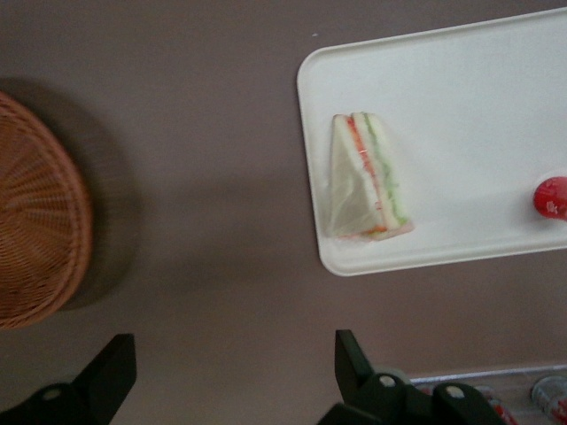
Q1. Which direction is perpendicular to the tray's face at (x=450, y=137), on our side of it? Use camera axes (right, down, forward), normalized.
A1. [-0.04, 0.23, -0.97]

